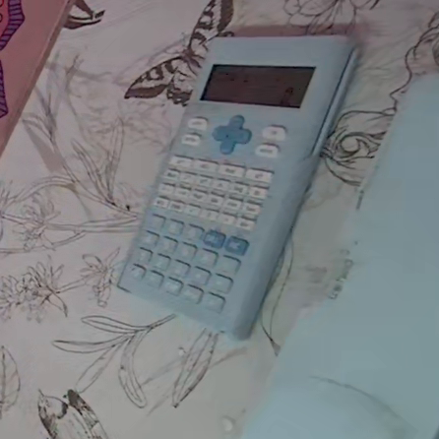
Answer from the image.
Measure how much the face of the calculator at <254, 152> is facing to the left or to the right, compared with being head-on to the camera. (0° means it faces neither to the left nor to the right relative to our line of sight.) 33 degrees to the left
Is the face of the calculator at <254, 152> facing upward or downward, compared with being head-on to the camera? upward
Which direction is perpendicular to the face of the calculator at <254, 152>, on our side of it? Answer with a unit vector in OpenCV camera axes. [-0.53, -0.29, -0.80]
